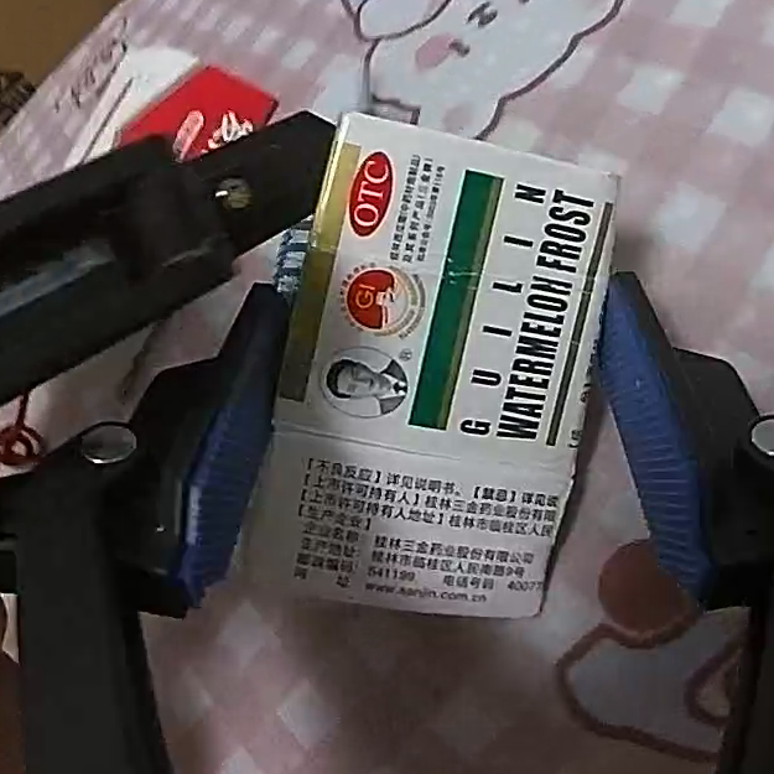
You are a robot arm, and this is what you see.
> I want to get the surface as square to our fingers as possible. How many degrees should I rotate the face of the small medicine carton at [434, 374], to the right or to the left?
turn it left by 10 degrees
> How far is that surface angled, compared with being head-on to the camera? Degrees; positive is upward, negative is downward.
-10
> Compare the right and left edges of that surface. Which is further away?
right
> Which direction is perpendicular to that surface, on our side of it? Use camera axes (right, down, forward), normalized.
x=0.09, y=0.19, z=-0.98
